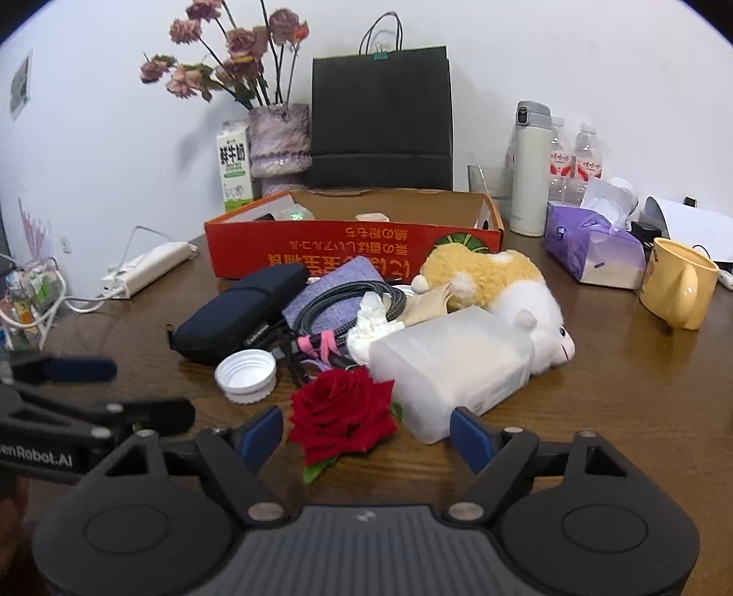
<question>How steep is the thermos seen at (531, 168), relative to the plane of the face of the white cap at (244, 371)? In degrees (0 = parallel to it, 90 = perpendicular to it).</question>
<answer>84°</answer>
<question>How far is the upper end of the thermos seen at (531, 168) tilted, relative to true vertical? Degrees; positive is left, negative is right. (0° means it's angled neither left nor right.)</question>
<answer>-2</answer>
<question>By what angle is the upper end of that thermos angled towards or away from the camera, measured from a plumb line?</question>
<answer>towards by 1°</answer>
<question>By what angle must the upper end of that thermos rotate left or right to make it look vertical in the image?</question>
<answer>turn it left by 5°</answer>
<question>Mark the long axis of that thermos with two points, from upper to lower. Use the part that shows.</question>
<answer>(536, 101) and (523, 235)</answer>
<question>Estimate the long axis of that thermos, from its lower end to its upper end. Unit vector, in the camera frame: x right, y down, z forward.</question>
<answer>x=-0.03, y=-0.88, z=-0.48</answer>
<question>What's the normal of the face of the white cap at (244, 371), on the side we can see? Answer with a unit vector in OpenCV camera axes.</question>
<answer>x=-0.01, y=-0.83, z=-0.56</answer>
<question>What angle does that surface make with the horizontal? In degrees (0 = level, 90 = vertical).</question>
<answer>8°</answer>
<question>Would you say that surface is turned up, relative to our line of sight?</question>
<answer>yes</answer>
